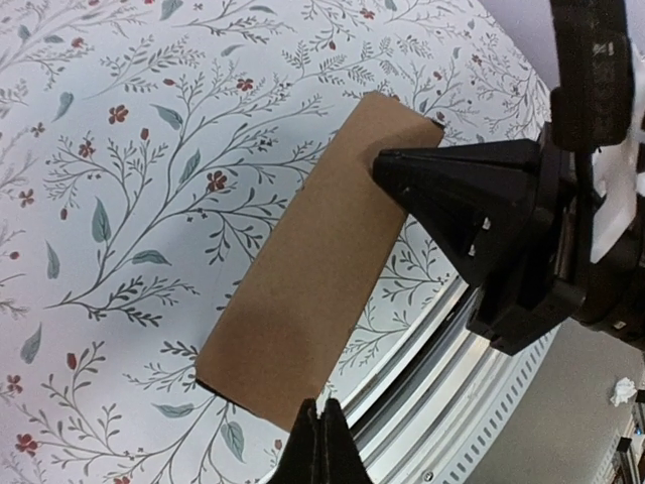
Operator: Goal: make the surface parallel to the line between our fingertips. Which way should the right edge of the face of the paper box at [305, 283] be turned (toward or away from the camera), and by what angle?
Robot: Turn it toward the camera by 13 degrees.
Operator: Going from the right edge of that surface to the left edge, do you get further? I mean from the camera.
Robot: No.
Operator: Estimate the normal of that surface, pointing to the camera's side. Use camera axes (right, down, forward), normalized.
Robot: [0.23, -0.22, -0.95]
